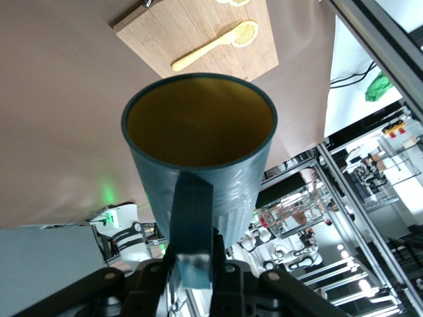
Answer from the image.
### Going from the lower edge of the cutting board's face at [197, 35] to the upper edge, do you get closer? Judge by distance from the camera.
Yes.

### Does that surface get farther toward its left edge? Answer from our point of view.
No.

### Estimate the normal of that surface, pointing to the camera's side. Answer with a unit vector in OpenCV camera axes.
[0.38, 0.86, -0.34]

